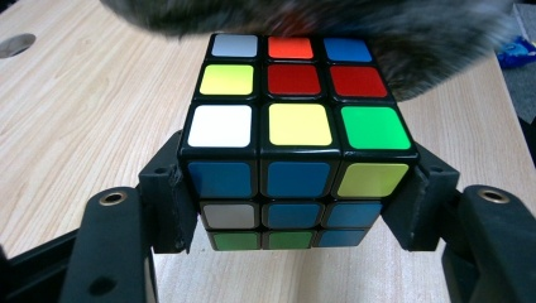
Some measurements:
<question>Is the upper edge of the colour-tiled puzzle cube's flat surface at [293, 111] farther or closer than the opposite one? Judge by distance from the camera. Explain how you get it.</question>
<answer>Normal (right, down, forward): (0.02, -0.54, -0.84)
Result: farther</answer>
